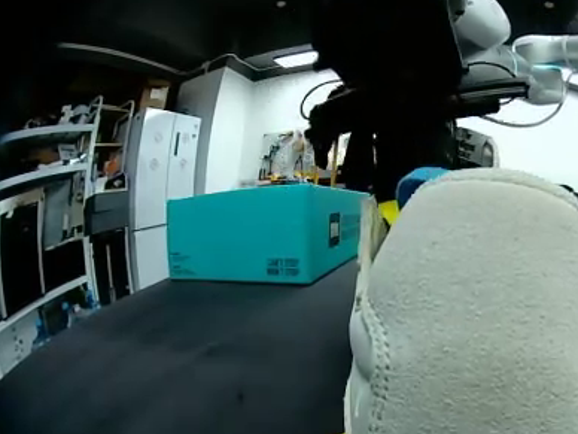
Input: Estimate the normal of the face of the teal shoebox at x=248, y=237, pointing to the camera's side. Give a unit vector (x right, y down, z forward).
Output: (-0.45, 0.05, -0.89)
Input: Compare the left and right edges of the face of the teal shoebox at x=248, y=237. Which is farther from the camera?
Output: The left edge.
